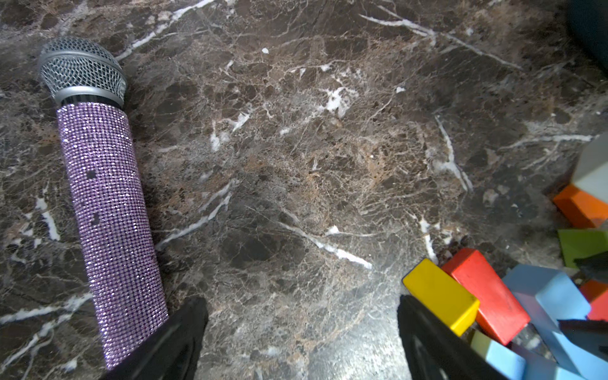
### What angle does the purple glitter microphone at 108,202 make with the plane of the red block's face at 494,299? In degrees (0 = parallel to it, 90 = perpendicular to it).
2°

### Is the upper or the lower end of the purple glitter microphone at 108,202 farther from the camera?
upper

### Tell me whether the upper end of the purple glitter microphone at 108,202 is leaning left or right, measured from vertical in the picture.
left

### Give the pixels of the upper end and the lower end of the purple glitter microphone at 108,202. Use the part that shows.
76,37 and 138,353

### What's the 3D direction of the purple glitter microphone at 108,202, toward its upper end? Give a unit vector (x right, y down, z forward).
x=-0.31, y=-0.95, z=0.09

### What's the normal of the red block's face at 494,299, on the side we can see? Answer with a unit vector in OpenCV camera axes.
x=0.07, y=-0.15, z=-0.99

